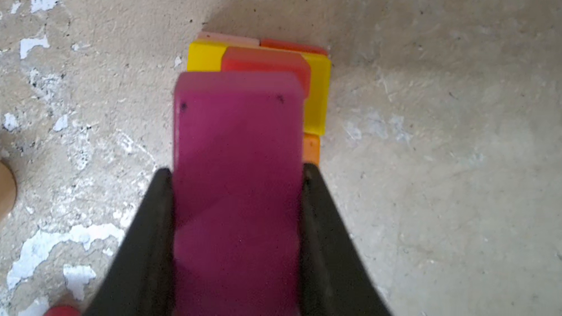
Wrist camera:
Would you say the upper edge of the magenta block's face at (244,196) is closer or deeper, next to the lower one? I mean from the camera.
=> Closer.
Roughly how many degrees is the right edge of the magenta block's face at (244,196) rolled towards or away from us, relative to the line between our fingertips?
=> 2 degrees towards.
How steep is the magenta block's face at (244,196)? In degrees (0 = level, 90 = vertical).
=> 4 degrees.
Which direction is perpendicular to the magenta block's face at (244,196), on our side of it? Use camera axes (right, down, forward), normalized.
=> [0.11, 0.32, -0.94]
